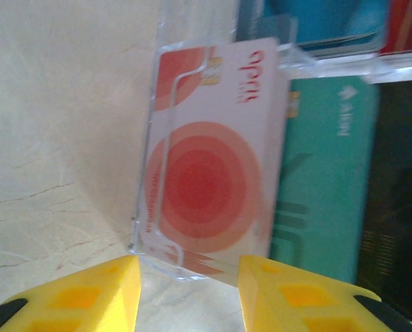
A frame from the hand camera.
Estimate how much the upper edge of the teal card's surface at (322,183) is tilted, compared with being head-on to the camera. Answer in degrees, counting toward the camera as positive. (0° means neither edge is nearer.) -1
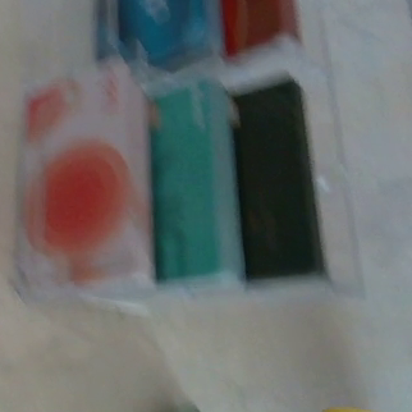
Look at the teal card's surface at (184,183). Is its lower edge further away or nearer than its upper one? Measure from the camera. Nearer.
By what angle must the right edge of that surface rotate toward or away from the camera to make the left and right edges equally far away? Turn it away from the camera by 21 deg.
